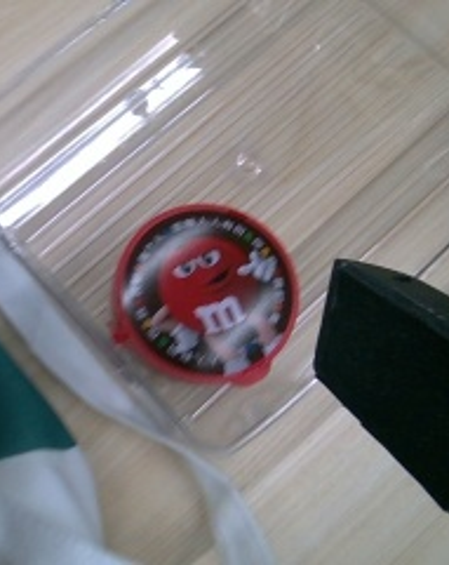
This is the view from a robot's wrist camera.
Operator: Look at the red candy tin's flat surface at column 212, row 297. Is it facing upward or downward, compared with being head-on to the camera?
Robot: up
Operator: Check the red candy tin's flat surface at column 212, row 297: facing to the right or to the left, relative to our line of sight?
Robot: right
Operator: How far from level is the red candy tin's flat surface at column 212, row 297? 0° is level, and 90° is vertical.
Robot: 3°
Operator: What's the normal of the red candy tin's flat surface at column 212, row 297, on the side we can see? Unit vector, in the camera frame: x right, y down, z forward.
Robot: [0.23, -0.26, -0.94]
